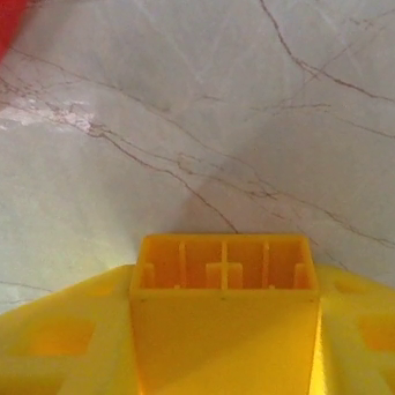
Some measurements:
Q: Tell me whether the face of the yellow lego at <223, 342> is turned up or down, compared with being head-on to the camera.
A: down
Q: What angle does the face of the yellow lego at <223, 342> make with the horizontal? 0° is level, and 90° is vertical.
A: 4°
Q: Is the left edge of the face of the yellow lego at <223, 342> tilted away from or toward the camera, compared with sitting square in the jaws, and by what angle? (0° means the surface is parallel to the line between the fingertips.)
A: 0°
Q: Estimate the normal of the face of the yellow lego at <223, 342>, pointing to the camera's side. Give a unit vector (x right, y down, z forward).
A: (-0.03, 0.53, -0.85)
